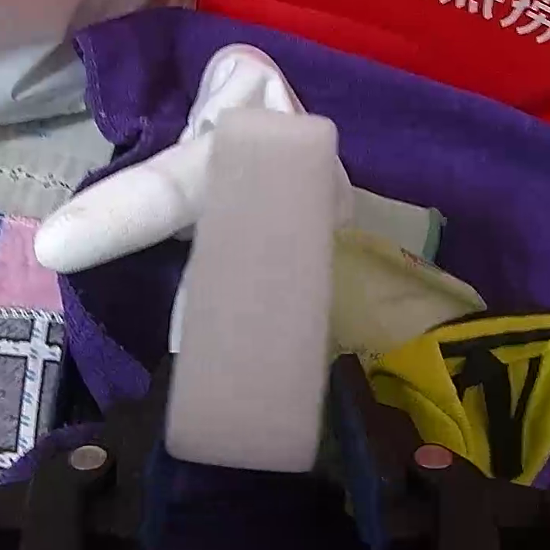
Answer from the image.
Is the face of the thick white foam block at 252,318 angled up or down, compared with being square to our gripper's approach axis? up
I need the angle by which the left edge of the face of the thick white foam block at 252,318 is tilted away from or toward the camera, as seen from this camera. toward by 8 degrees
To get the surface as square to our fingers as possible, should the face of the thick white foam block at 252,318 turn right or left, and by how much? turn it left by 9 degrees
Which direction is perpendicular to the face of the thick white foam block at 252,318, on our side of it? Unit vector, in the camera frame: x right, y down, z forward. [0.18, -0.19, -0.97]
